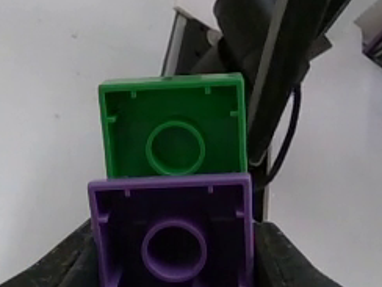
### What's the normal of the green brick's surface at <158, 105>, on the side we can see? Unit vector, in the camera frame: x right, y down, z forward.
x=-0.07, y=0.30, z=-0.95

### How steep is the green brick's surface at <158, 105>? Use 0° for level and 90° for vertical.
64 degrees

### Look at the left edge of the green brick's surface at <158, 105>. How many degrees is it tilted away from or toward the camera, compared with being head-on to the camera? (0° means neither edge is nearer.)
away by 7 degrees

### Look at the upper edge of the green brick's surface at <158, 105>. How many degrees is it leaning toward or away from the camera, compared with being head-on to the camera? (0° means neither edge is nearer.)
toward by 14 degrees

